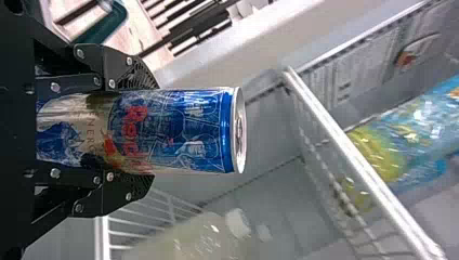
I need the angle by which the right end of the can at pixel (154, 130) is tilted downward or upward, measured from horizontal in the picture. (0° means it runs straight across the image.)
upward by 2 degrees
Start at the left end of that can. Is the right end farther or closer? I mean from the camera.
closer
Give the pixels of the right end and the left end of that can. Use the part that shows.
(246, 128) and (36, 134)
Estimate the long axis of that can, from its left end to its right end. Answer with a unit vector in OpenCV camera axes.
[0.98, -0.03, -0.17]
